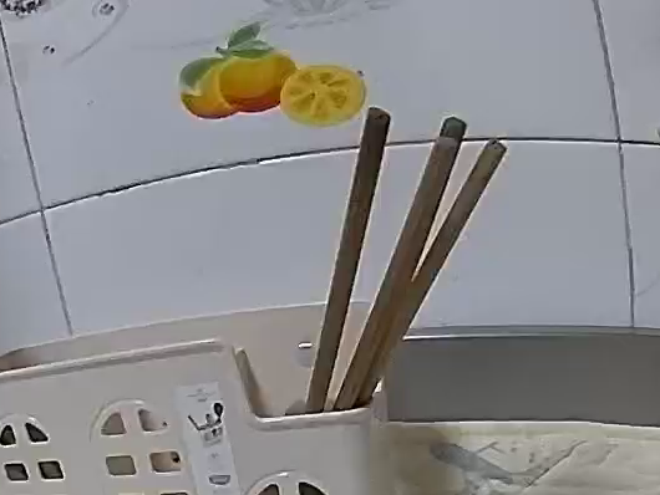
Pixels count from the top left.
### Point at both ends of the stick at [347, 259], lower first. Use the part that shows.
[314, 412] and [379, 108]

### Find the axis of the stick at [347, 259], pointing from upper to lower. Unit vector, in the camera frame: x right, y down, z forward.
(-0.17, 0.86, 0.47)

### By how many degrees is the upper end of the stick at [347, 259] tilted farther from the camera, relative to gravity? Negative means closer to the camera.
-26

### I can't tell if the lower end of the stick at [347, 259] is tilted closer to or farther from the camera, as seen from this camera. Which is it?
farther

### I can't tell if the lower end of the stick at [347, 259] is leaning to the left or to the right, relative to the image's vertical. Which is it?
left

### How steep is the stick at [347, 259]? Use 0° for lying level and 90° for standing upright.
59 degrees

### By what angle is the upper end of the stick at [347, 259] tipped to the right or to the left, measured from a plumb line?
right by 19 degrees

